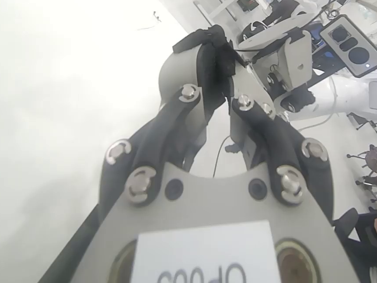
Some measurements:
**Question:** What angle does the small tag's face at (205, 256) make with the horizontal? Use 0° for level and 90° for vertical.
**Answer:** 49°

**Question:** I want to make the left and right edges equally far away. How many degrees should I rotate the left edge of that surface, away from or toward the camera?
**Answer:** Turn it 5° toward the camera

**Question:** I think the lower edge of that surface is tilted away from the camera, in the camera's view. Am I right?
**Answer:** No

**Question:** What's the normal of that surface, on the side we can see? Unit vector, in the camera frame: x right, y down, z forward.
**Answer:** [-0.13, -0.58, -0.80]

